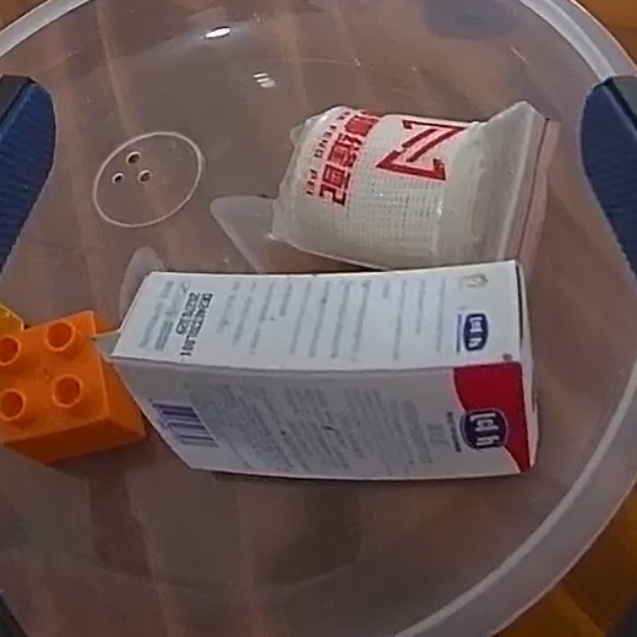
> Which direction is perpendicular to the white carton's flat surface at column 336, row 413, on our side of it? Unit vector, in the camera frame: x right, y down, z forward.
(-0.15, 0.78, -0.61)
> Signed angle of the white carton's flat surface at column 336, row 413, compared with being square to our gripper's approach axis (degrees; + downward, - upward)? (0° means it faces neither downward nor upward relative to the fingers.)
4
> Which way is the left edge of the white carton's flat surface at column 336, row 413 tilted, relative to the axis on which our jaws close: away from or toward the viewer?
away from the viewer
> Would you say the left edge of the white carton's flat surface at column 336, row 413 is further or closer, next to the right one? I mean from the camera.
further
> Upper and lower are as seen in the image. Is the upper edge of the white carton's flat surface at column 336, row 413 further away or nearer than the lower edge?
nearer
